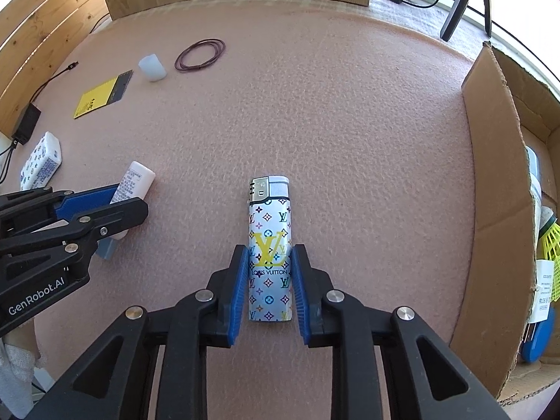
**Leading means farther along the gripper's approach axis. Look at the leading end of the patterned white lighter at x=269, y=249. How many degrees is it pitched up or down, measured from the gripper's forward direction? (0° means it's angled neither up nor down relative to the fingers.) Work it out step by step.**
Ends: upper x=270, y=175; lower x=268, y=321
Axis, lower to upper (right, down, forward): (0.00, -0.96, 0.30)
Fingers: (-0.05, -0.33, 0.94)
Result: Up by 54°

